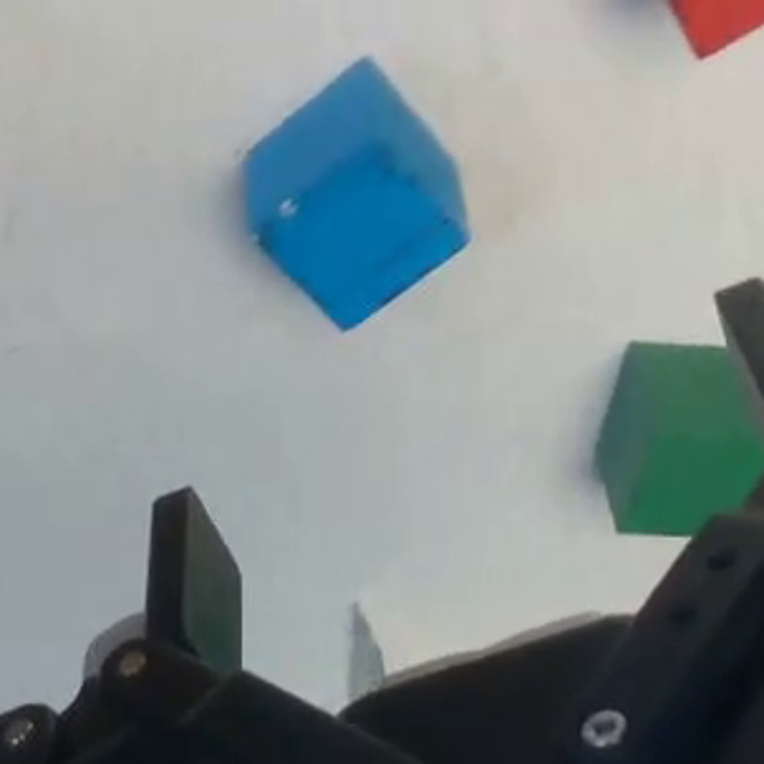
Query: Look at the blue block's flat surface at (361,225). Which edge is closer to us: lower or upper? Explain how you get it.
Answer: Normal (right, down, forward): x=0.09, y=0.57, z=-0.81
Result: Upper
